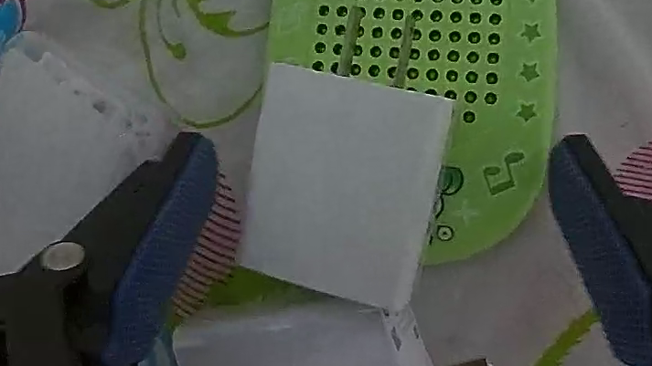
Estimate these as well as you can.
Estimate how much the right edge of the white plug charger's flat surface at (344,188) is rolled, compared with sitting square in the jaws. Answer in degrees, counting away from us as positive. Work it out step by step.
Normal (right, down, forward): [-0.30, 0.11, -0.95]
Line between the fingertips: [1.00, 0.02, -0.09]
Result: -12

